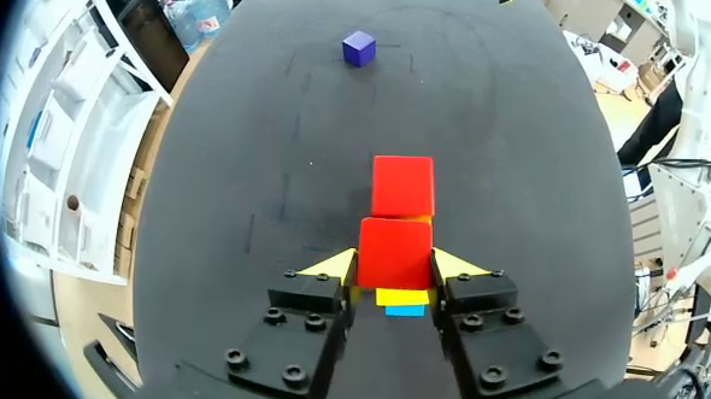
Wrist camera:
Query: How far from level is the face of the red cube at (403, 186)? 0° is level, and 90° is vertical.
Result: 2°.
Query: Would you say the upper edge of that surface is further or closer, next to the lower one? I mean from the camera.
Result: Further.
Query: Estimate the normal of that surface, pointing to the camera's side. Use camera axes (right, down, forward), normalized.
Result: x=-0.10, y=-0.28, z=-0.95
